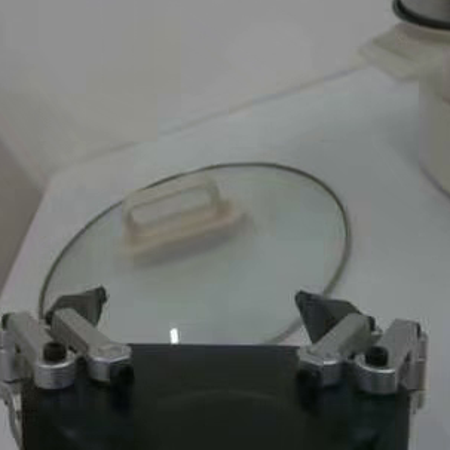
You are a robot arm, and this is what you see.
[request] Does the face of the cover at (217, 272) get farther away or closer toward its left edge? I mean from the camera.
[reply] Farther away.
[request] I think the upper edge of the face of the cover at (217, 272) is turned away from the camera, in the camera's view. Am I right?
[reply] Yes.
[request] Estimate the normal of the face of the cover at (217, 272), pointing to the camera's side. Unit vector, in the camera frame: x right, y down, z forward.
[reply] (-0.26, -0.76, -0.60)
